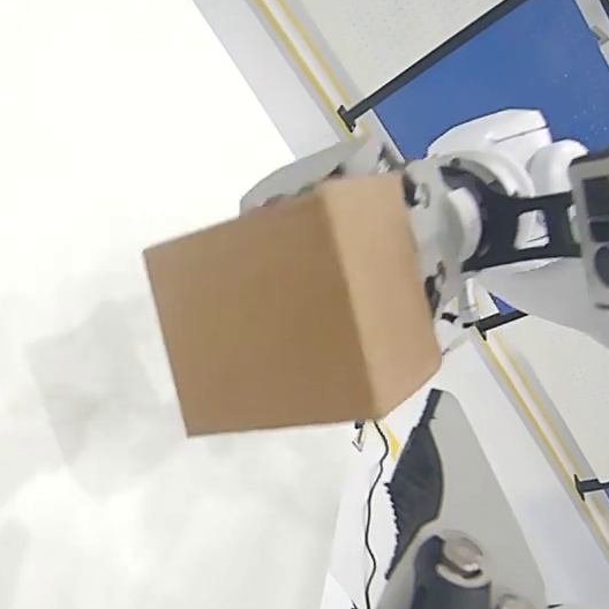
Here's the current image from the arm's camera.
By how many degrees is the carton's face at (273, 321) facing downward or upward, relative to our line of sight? 15 degrees down
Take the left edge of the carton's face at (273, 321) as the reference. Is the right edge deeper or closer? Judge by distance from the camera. closer
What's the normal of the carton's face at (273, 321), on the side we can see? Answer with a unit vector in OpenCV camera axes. [-0.35, 0.21, -0.91]
